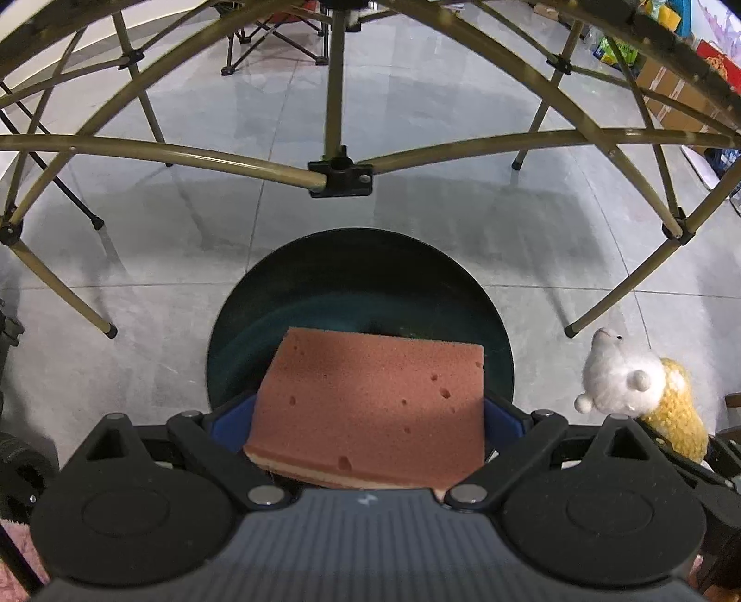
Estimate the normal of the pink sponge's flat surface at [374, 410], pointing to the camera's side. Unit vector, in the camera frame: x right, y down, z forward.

x=-0.04, y=-0.76, z=-0.65

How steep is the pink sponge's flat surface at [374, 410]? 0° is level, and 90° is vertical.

24°

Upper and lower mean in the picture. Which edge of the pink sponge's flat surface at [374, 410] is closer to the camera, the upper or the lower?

Lower

